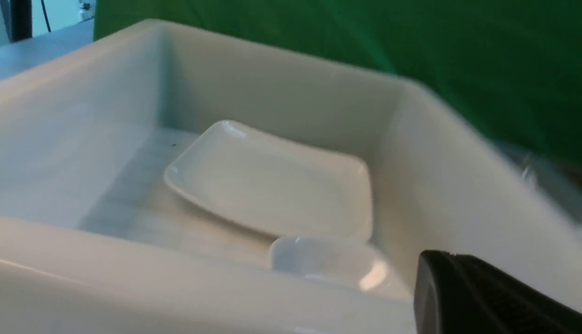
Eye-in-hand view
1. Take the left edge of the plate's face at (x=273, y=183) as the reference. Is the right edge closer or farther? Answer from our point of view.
Farther
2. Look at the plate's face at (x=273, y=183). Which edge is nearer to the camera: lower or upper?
Lower
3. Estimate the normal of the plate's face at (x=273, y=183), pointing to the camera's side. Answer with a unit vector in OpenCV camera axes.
[0.30, -0.85, -0.44]
